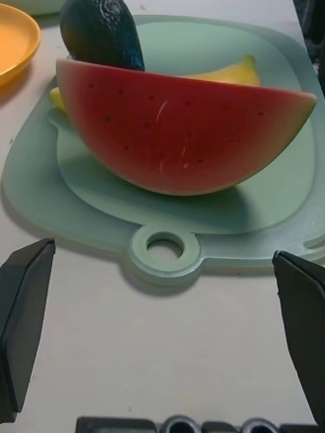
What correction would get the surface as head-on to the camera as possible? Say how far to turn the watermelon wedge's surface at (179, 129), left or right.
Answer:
turn it right by 13°
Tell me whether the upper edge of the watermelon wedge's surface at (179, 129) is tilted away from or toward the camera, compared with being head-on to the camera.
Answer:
toward
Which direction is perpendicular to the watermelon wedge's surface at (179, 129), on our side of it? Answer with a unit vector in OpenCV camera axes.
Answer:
[-0.27, 0.36, -0.89]
